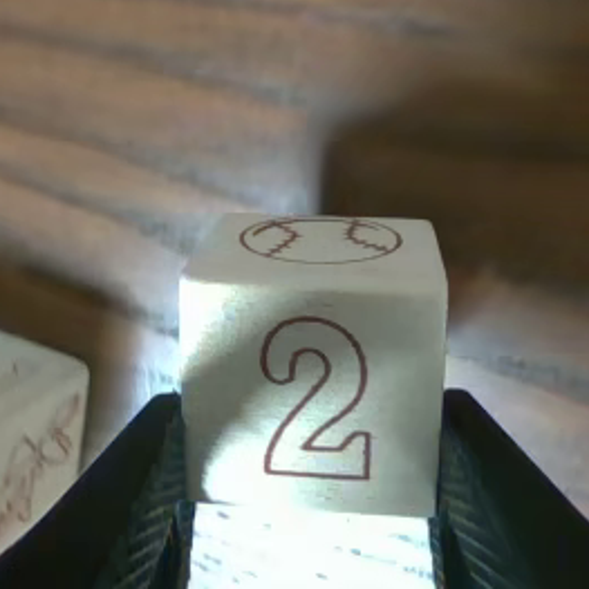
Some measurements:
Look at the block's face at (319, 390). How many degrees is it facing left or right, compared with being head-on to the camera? 6 degrees left
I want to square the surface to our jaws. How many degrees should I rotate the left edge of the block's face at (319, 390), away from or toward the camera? turn it 7 degrees toward the camera
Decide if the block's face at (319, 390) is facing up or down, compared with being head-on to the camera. down
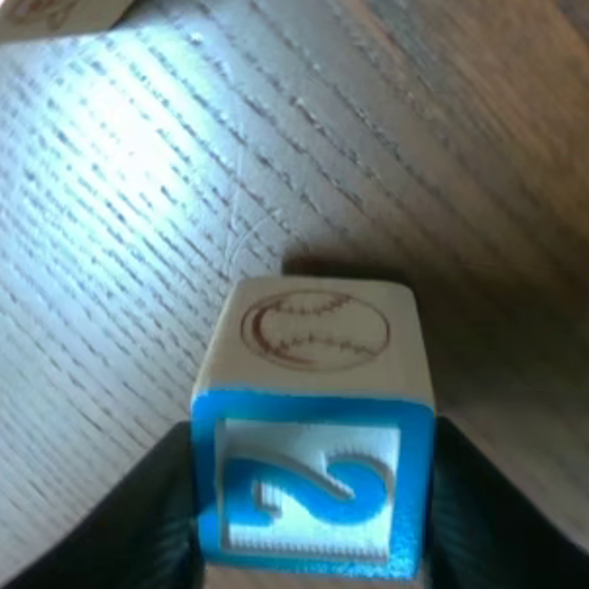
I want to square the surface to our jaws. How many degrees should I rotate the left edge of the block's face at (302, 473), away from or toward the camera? turn it 6 degrees toward the camera
